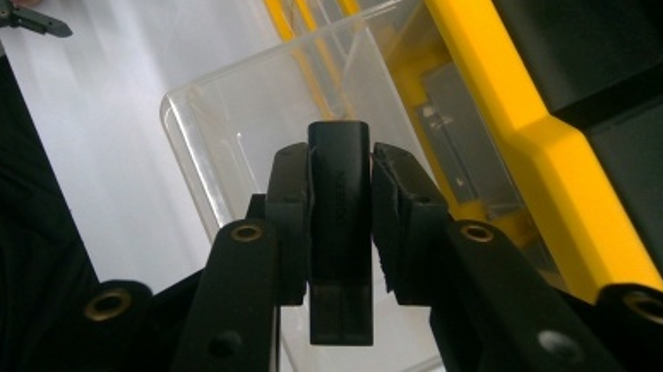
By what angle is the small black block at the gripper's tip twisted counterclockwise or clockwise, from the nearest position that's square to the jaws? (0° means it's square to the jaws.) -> 0 deg
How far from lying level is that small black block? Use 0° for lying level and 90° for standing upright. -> 4 deg
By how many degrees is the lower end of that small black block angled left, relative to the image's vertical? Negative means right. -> 0
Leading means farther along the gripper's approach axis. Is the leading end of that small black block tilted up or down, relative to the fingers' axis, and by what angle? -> 62 deg up
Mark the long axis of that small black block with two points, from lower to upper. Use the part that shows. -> column 342, row 345 and column 340, row 121
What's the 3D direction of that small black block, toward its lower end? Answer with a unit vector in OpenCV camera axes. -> [0.00, 0.99, -0.12]
